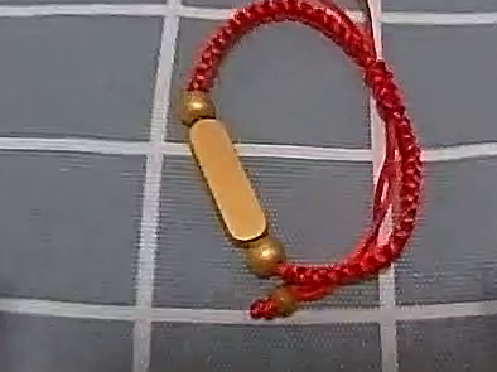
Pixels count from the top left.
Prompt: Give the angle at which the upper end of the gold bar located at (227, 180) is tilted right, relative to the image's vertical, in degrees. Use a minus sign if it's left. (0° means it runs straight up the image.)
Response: -24

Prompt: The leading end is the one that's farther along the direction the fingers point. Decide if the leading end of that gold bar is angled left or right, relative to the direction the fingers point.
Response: Left

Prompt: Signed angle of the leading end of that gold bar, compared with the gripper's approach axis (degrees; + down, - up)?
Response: -38

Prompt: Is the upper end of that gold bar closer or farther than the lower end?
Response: Farther

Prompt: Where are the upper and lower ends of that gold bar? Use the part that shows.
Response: (200, 119) and (254, 241)

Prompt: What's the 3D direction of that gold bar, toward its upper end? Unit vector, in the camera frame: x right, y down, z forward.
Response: x=-0.38, y=-0.85, z=0.36

